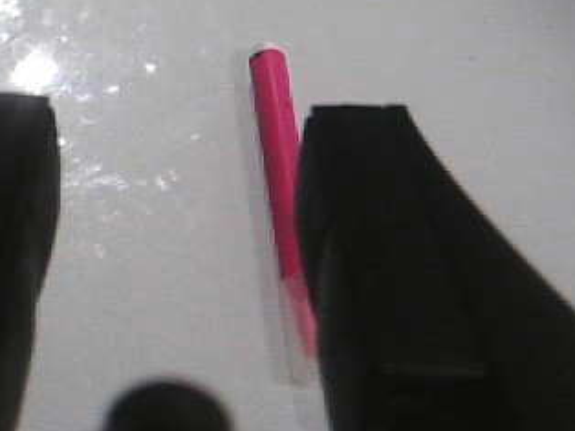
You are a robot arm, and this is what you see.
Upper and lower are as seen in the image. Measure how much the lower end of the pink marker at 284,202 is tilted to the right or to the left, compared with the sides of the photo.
6° right
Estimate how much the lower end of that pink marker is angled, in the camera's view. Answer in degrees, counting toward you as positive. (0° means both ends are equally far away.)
13
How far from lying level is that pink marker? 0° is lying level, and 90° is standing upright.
8°
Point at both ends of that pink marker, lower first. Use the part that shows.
302,378 and 267,44
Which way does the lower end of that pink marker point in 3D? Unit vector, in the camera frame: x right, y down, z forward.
x=0.09, y=0.97, z=-0.21
